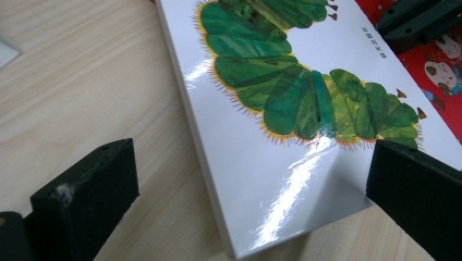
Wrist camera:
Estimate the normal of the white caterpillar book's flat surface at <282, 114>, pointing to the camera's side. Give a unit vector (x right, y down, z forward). (0.18, -0.42, -0.89)
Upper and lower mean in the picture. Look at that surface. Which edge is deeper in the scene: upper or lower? the upper edge
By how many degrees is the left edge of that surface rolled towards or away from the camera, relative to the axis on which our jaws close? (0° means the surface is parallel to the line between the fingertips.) 10 degrees towards the camera
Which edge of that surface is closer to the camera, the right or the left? the left edge
